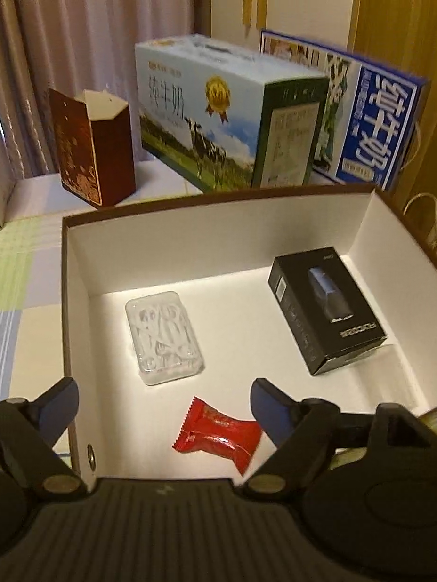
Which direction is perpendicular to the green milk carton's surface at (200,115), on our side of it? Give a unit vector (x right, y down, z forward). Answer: x=-0.77, y=0.45, z=-0.45
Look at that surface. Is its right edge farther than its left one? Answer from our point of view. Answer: No
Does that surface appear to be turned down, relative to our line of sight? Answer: Yes
